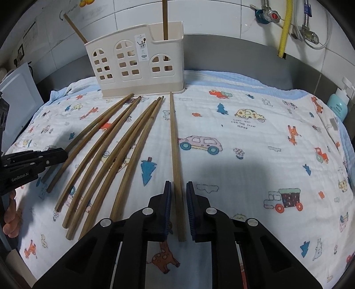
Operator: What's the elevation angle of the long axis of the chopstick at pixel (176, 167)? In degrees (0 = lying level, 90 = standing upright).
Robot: 0°
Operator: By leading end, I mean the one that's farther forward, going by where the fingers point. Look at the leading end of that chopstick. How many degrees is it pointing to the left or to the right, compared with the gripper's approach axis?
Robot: 5° to the left
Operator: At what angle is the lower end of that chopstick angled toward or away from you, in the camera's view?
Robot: 45° toward me
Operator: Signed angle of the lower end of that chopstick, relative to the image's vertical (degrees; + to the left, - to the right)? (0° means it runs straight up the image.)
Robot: -4
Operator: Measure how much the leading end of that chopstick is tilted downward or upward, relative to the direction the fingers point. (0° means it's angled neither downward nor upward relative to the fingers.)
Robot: 37° upward
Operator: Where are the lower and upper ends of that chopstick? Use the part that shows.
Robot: (182, 241) and (171, 92)
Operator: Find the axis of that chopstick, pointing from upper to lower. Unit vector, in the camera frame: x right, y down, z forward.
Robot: (0.07, 0.75, -0.66)
